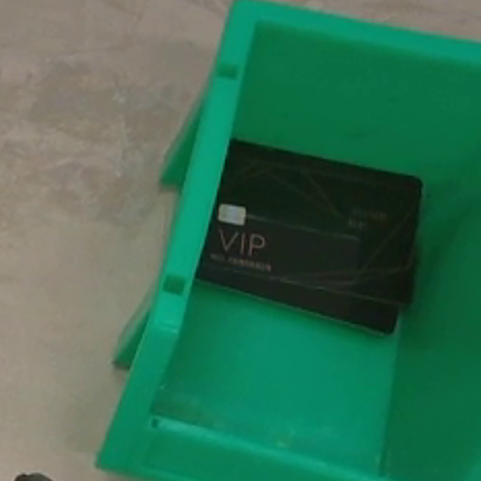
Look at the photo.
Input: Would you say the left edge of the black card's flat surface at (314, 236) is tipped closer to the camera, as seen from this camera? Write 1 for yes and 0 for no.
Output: 1
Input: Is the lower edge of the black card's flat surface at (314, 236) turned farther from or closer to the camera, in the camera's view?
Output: Closer to the camera
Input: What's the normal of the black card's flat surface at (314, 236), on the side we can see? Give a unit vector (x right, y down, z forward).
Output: (0.32, -0.39, -0.86)
